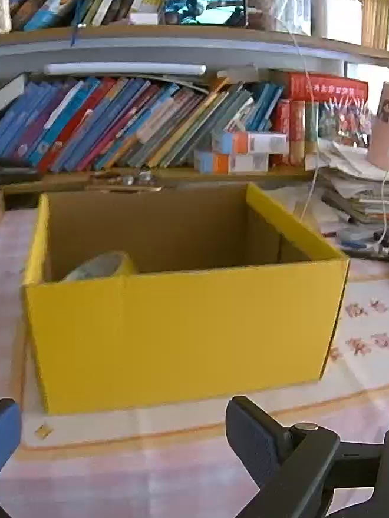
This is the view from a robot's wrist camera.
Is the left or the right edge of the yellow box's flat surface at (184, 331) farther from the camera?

Right

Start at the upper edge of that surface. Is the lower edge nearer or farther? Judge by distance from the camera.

Farther

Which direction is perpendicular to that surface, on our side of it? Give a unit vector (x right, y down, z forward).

(0.26, 0.42, -0.87)

